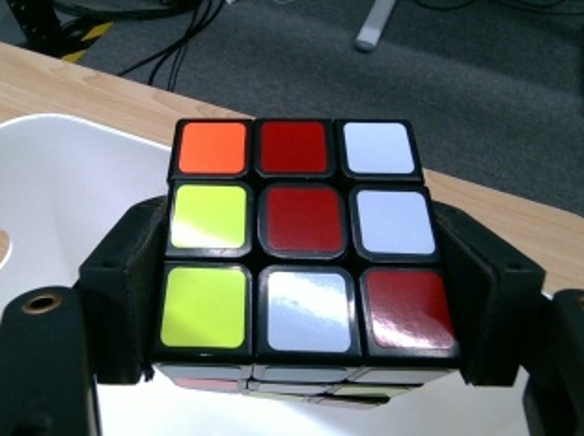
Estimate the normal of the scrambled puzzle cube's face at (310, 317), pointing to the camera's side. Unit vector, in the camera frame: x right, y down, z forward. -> (0.06, -0.48, -0.88)
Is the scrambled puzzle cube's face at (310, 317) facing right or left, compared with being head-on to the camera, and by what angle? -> right by 6°
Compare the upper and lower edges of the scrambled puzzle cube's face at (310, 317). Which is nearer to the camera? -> lower
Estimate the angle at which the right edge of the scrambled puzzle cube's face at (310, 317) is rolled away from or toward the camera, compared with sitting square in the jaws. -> toward by 1°
